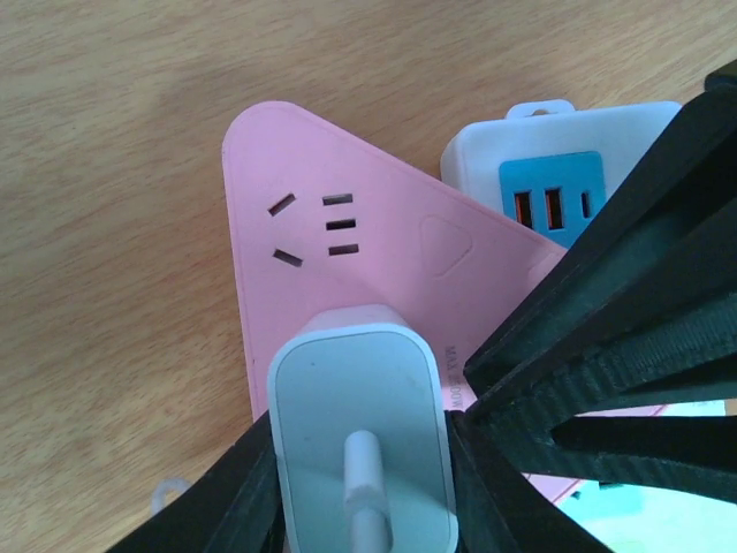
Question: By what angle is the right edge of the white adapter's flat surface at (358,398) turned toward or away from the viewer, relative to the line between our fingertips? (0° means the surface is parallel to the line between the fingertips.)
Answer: Away by 2 deg

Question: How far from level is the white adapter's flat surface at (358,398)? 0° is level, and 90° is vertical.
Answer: 16 deg

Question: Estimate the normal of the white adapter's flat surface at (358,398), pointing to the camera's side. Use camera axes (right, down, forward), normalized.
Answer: x=0.04, y=0.00, z=-1.00

